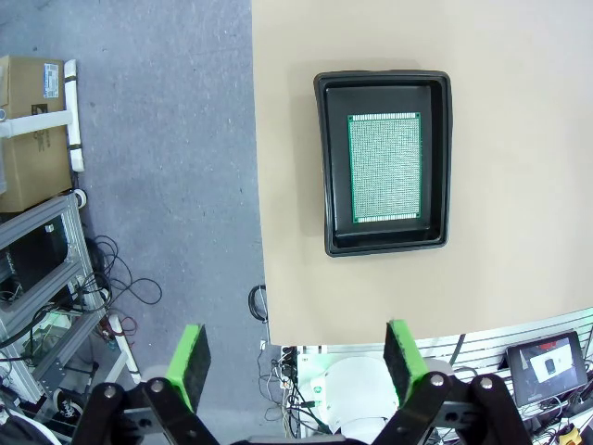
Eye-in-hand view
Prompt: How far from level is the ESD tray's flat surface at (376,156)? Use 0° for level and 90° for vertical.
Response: 1 degree

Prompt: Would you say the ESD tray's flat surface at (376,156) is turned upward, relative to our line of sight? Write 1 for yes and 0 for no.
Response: 0

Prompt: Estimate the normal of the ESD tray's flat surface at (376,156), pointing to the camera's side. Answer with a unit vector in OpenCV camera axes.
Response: x=-0.02, y=0.36, z=-0.93

